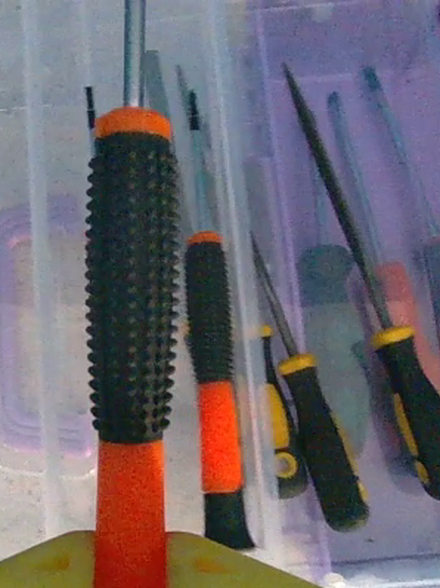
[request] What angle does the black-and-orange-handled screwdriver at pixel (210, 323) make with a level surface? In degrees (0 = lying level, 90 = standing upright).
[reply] 4 degrees
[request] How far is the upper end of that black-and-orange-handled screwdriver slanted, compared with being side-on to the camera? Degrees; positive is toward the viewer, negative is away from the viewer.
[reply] -17
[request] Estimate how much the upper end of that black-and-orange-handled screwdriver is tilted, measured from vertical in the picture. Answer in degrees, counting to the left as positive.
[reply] 5
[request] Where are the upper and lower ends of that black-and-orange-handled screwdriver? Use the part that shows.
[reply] (191, 92) and (228, 549)
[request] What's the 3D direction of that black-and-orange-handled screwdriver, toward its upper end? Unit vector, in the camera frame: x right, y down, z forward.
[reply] (-0.09, -0.95, 0.31)
